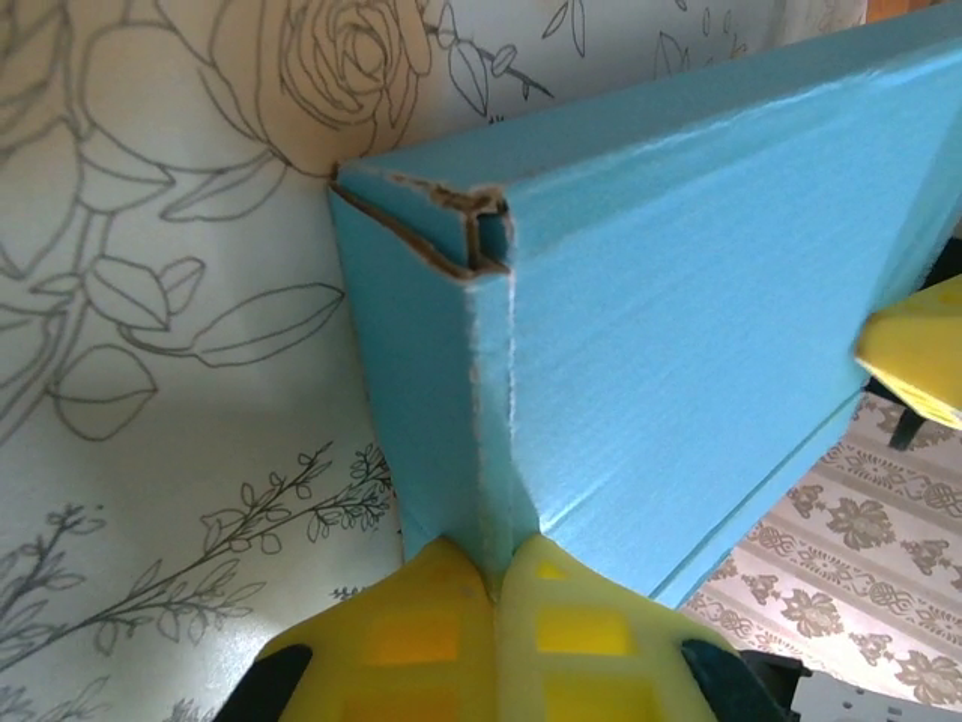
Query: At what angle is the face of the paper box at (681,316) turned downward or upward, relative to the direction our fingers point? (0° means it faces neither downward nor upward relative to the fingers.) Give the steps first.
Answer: Normal (right, down, forward): [0.64, 0.43, -0.63]
Fingers: [0.01, -0.43, 0.90]
Result: Downward by 10 degrees
